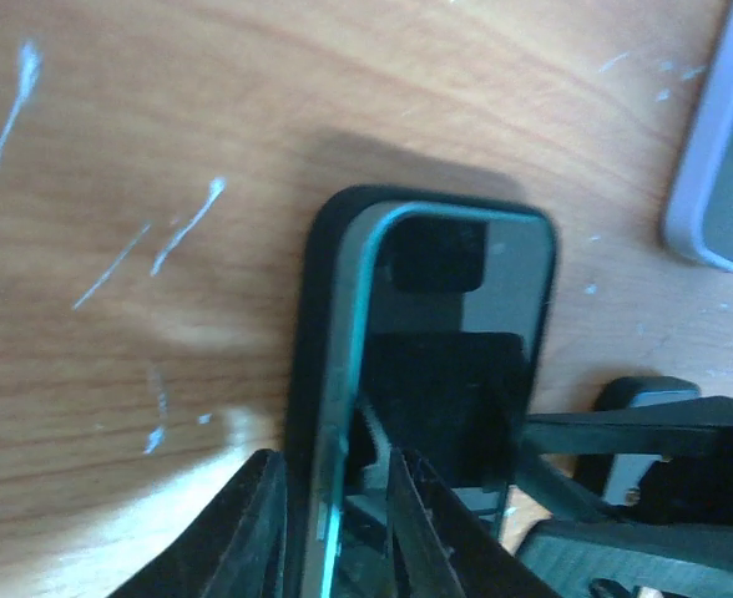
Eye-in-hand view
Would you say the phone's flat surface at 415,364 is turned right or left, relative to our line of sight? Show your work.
Normal (right, down, forward): [0.58, 0.22, -0.78]
Result: right
